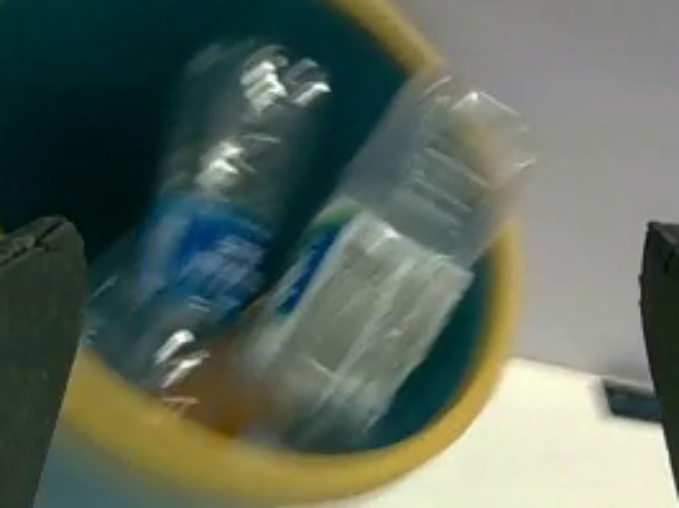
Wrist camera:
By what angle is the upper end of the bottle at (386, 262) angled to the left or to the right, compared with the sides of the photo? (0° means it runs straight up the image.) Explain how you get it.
Ends: upper (493, 98); lower (274, 433)
Result: 33° to the right.

